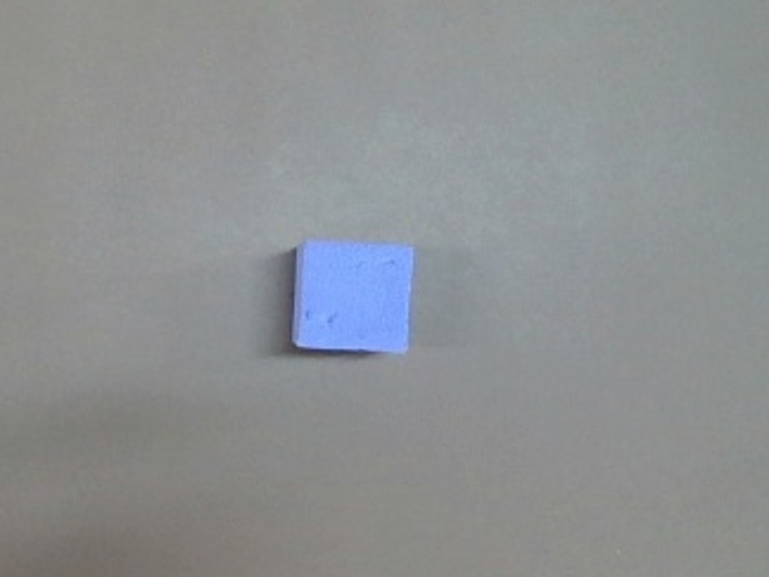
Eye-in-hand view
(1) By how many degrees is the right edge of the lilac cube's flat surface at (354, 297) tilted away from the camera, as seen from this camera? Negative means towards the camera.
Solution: 8
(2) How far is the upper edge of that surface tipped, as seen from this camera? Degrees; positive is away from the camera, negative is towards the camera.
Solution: 0
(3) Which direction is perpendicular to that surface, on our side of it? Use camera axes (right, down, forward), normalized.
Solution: (0.16, -0.01, -0.99)
